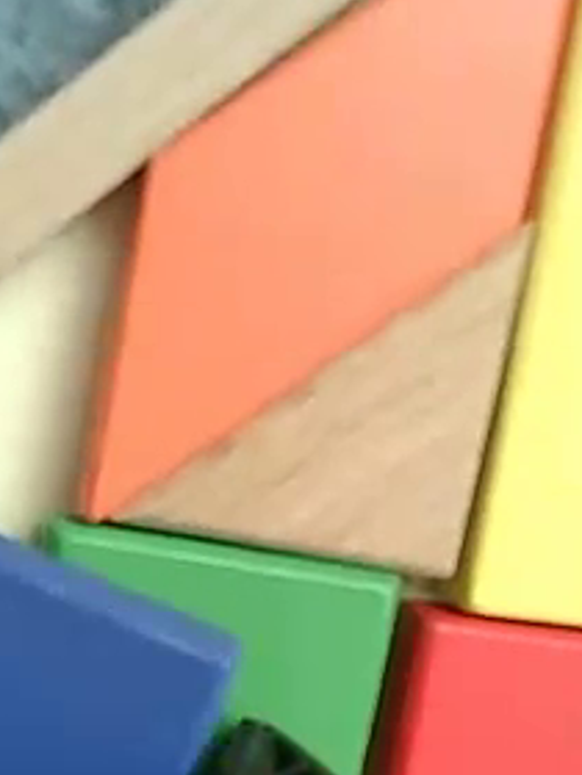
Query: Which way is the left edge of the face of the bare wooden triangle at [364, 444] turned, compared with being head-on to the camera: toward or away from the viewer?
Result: toward the viewer
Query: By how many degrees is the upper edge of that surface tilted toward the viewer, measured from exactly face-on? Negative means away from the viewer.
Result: 6
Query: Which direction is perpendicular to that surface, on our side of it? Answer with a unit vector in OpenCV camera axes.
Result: [0.26, 0.05, -0.96]
